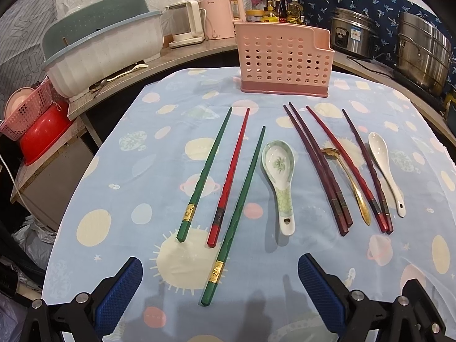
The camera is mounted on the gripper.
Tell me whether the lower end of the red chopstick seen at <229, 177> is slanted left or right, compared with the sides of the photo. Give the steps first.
Ends: lower <210, 247>; upper <248, 107>
Result: left
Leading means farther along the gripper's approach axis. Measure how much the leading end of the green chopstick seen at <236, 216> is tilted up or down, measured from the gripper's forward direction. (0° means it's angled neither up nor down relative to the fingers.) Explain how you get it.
Ends: upper <264, 126>; lower <203, 305>
Axis, lower to upper (right, down, forward): [0.30, -0.71, 0.63]
Fingers: [-0.06, -0.11, 0.99]
Result: 43 degrees up
